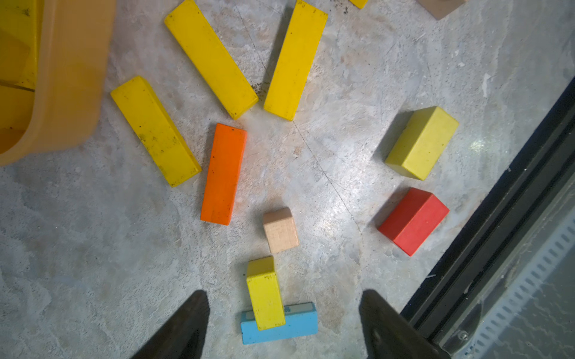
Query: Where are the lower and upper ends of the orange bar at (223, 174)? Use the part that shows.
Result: (214, 223) and (232, 126)
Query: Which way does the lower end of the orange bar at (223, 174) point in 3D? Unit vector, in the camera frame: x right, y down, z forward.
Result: (-0.24, 0.96, 0.14)
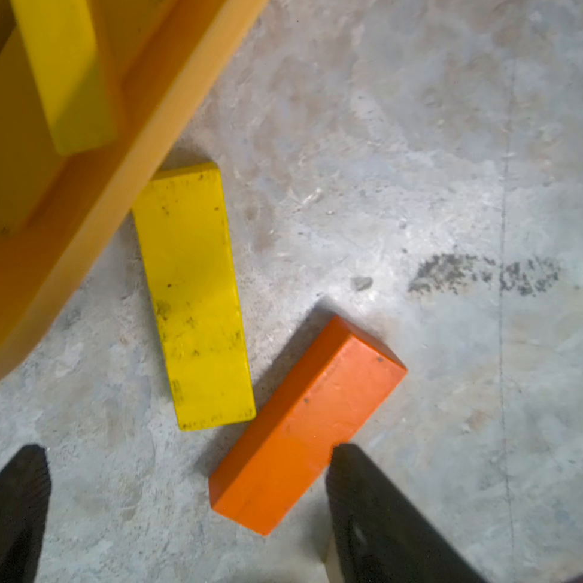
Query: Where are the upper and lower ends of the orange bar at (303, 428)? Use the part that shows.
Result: (375, 338) and (225, 525)
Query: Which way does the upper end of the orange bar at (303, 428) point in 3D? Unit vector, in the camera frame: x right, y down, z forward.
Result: (0.59, -0.78, -0.20)
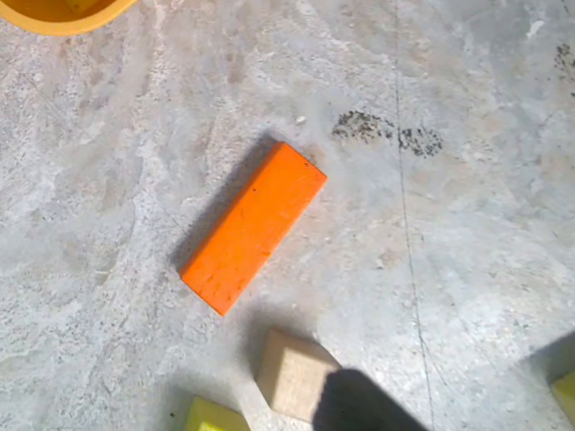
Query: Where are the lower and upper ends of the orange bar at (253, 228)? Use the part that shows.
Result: (201, 298) and (306, 158)
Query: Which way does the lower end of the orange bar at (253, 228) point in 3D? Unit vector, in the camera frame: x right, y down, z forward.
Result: (-0.62, 0.78, -0.06)
